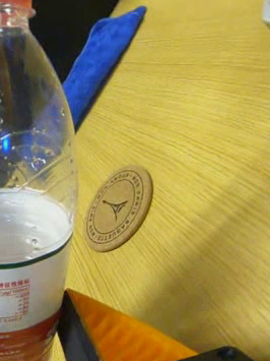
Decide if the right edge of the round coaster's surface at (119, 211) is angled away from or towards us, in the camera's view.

towards

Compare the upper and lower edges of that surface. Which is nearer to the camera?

lower

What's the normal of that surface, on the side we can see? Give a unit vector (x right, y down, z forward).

(-0.72, -0.42, -0.55)

